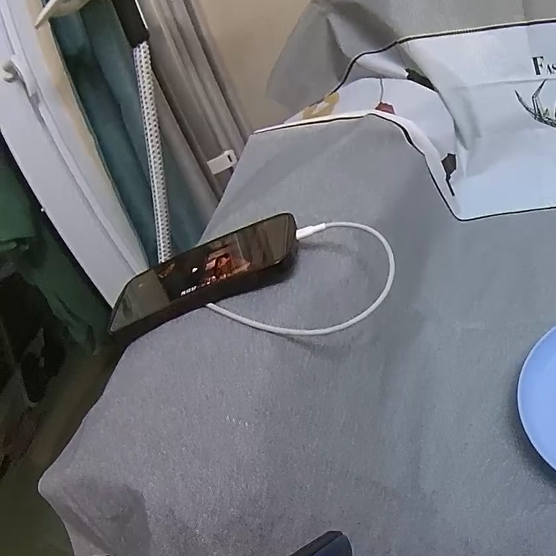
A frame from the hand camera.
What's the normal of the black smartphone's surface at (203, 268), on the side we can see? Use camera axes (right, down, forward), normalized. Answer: x=-0.38, y=-0.76, z=-0.53
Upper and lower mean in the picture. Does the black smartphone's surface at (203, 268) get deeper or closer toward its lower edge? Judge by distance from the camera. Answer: Closer
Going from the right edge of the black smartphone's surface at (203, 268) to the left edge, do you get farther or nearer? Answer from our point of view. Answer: Farther
